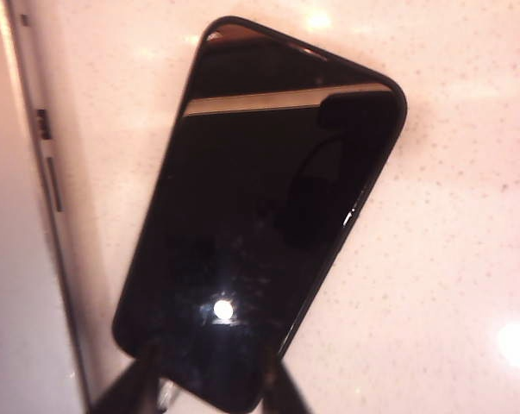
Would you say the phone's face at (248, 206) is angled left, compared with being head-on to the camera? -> yes
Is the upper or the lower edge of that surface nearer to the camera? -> upper
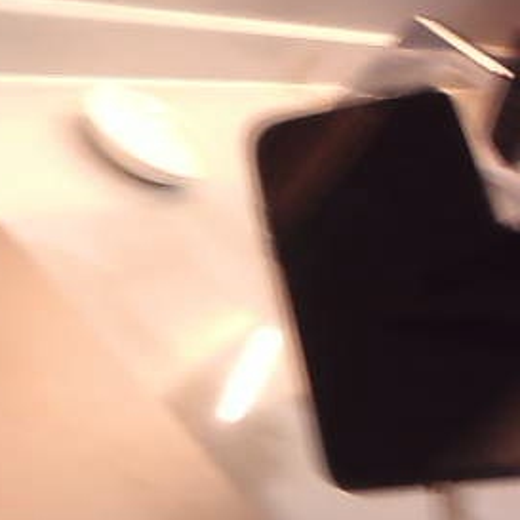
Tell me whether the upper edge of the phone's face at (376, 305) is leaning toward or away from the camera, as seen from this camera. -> away
